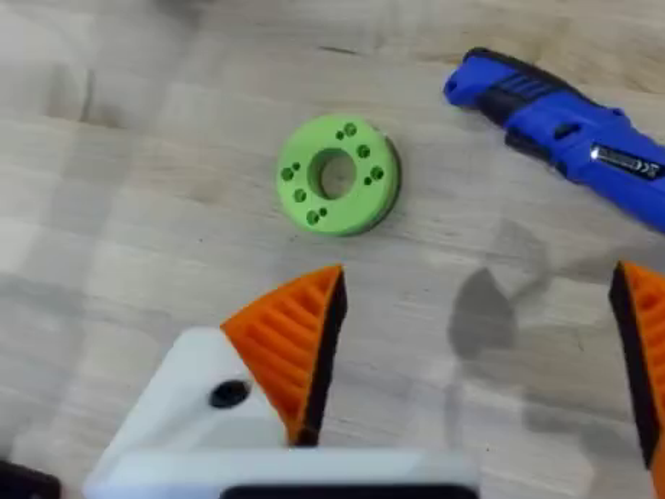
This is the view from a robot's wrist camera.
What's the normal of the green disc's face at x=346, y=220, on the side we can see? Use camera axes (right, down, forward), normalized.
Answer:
x=-0.42, y=-0.05, z=-0.91
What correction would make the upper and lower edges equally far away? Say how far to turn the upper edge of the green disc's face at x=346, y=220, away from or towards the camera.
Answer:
Turn it 7° towards the camera.
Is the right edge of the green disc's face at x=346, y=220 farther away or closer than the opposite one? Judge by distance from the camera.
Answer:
Closer.
